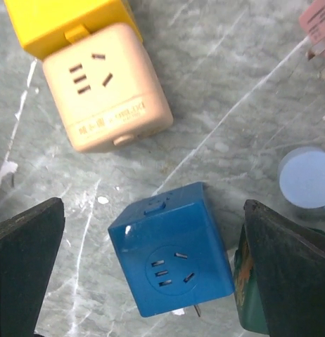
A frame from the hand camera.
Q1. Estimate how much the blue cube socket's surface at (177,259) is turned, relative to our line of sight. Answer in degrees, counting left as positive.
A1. 4

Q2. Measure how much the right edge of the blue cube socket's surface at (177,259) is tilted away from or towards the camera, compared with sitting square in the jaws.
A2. towards the camera by 6°

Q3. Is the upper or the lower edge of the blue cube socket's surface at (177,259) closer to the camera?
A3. the upper edge

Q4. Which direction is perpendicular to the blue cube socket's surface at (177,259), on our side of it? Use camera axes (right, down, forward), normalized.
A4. [-0.11, 0.15, -0.98]

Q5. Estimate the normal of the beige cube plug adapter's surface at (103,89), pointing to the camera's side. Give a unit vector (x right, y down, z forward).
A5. [-0.15, 0.08, -0.99]

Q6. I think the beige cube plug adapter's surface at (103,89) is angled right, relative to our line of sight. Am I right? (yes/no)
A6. no

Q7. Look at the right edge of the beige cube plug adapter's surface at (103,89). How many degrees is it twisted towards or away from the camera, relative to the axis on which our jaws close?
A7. towards the camera by 8°

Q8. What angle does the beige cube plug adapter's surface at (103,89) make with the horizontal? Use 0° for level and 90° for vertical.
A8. 4°

